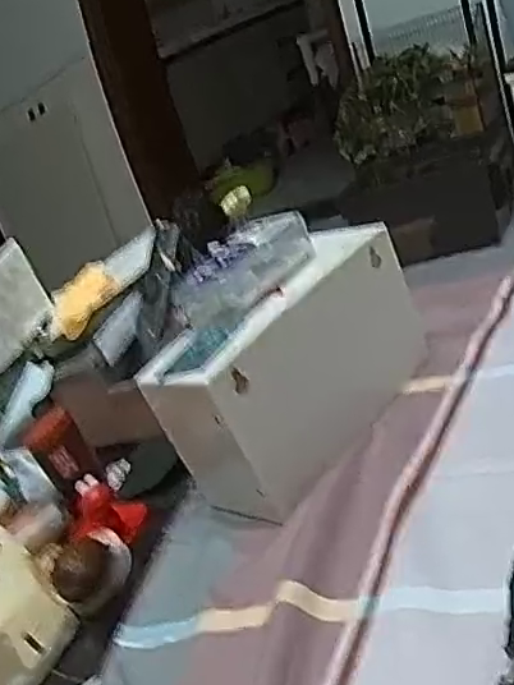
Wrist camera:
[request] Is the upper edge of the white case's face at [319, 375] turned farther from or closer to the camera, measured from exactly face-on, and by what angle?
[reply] Closer to the camera by 3 degrees.
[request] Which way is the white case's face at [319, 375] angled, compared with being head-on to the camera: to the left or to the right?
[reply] To the right.
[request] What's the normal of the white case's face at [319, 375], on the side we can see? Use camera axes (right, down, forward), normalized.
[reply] x=0.60, y=0.00, z=-0.80
